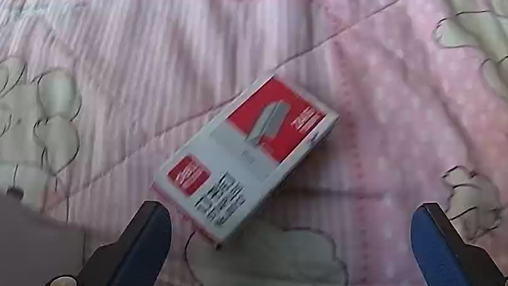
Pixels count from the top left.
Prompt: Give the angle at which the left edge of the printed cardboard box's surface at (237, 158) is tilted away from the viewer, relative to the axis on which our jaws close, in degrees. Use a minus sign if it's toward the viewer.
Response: -4

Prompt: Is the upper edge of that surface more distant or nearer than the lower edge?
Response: more distant

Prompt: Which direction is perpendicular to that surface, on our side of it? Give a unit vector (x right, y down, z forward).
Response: (0.00, -0.38, -0.92)

